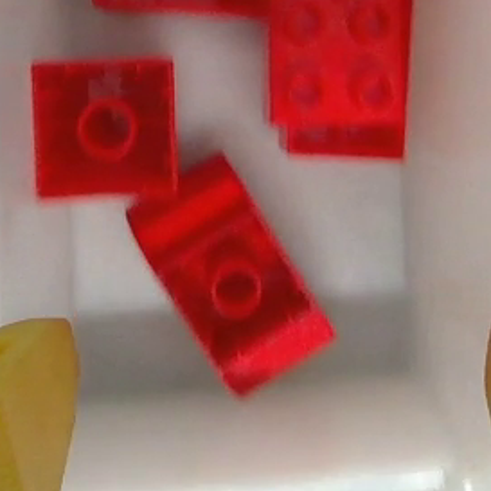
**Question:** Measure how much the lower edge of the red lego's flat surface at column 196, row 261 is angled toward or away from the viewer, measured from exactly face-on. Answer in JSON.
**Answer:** {"direction": "away", "degrees": 10}

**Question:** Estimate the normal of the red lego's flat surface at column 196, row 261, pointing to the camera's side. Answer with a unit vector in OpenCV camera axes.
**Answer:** [0.10, 0.16, -0.98]

